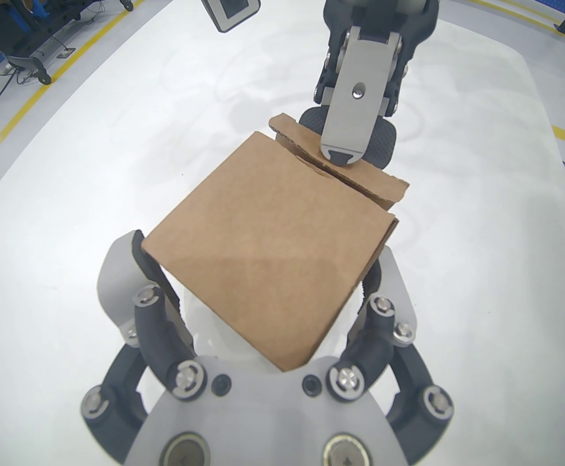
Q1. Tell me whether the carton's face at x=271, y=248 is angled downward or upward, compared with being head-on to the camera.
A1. Upward

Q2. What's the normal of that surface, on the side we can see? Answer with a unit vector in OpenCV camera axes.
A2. (0.08, -0.36, -0.93)

